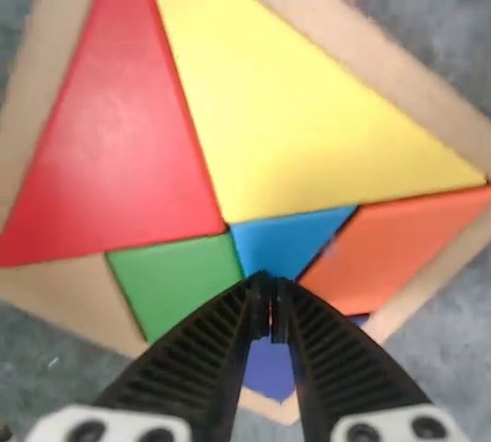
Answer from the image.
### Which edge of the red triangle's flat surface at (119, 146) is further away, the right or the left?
The left edge.

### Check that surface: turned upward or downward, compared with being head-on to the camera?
Downward.

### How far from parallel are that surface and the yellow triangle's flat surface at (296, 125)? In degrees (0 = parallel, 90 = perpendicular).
1°.

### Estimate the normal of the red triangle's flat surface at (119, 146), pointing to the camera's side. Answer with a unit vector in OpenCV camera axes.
[-0.14, 0.47, -0.87]

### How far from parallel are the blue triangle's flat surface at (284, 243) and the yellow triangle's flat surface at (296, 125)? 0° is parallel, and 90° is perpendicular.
1°.

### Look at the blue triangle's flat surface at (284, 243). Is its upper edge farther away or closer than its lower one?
Closer.

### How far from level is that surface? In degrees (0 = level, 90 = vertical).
1°.

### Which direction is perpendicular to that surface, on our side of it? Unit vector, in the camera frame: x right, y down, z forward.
[-0.13, 0.49, -0.86]

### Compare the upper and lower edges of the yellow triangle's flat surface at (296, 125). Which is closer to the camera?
The upper edge.

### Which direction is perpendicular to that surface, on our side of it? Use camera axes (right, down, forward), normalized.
[-0.15, 0.48, -0.87]

